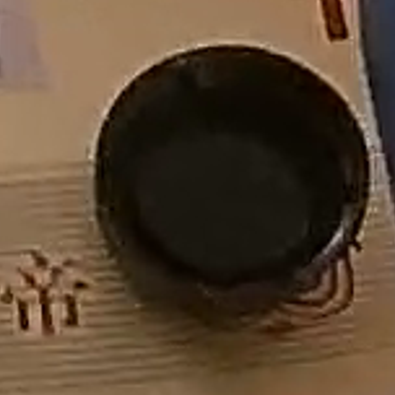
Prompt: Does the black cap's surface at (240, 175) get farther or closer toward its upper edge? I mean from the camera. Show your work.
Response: Normal (right, down, forward): (0.14, -0.25, -0.96)
Result: farther

